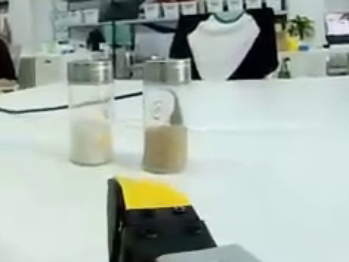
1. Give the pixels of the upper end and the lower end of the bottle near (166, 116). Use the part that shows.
(166, 59) and (163, 172)
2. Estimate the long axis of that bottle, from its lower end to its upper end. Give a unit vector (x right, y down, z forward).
[0.02, -0.96, -0.28]
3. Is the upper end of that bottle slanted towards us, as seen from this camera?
yes
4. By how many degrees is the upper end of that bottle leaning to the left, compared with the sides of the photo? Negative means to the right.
-2
